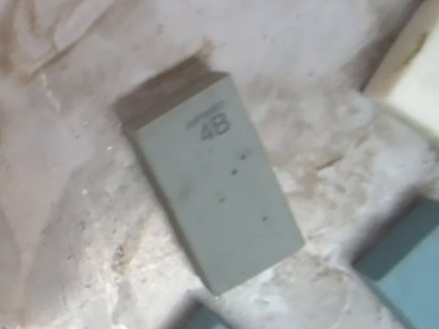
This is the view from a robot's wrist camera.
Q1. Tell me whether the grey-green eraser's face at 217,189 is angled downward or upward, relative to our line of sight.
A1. Downward.

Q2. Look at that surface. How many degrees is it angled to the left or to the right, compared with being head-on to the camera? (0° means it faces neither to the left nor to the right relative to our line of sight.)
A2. 24 degrees to the right.

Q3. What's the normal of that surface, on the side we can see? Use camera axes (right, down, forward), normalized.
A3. [0.39, 0.26, -0.89]

